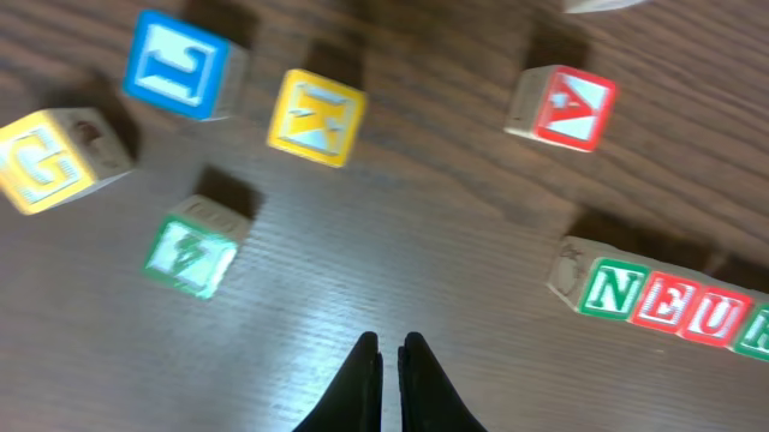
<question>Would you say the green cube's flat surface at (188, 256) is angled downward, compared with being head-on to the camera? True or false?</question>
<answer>True</answer>
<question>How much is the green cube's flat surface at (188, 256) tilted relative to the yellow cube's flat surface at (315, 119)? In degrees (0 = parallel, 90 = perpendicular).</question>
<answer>1 degree</answer>
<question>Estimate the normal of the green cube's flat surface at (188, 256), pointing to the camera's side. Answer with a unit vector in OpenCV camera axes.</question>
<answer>x=0.10, y=0.29, z=-0.95</answer>
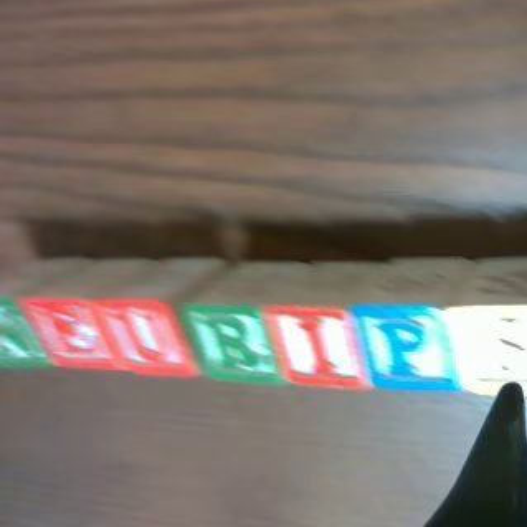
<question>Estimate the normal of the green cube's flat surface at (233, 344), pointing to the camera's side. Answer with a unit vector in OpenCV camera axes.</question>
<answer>x=-0.56, y=0.44, z=-0.70</answer>
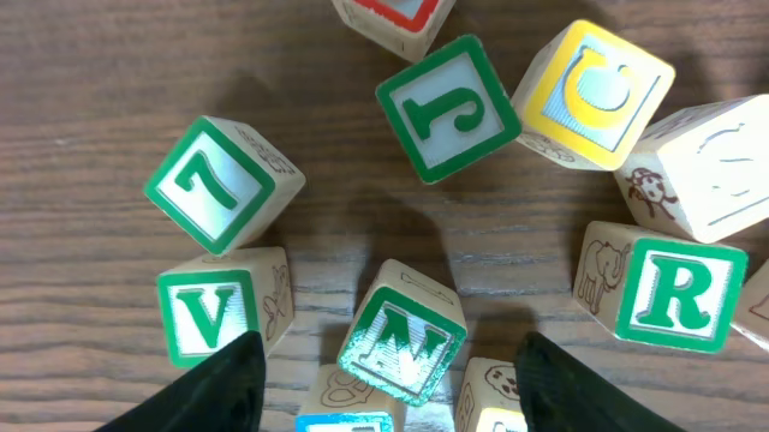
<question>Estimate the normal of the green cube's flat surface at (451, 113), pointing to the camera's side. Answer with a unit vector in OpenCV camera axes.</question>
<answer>x=-0.09, y=0.15, z=-0.98</answer>
